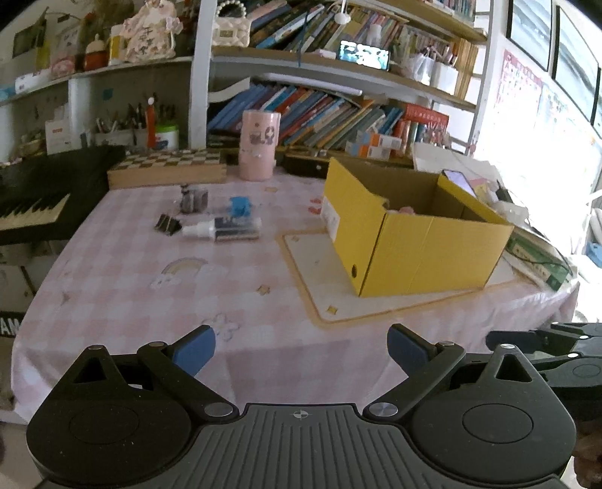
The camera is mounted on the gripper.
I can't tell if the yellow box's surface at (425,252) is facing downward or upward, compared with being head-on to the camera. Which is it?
Down
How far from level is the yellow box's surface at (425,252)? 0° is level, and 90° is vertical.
90°
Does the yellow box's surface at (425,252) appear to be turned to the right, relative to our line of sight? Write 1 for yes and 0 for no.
1
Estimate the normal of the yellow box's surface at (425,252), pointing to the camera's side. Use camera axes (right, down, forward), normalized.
[0.17, 0.55, -0.82]
